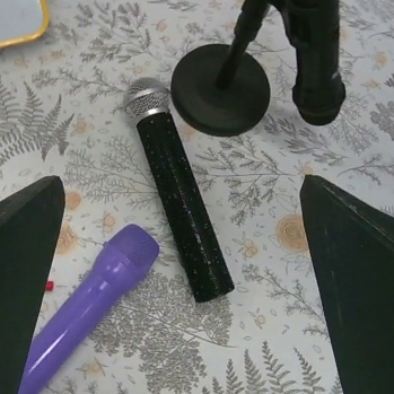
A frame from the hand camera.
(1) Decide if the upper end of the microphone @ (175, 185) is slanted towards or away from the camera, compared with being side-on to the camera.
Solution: away
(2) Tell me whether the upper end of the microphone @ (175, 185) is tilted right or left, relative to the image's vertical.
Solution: left
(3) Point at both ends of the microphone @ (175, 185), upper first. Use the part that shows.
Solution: (139, 79) and (214, 298)
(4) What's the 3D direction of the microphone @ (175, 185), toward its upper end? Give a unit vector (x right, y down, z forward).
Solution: (-0.33, -0.92, 0.19)
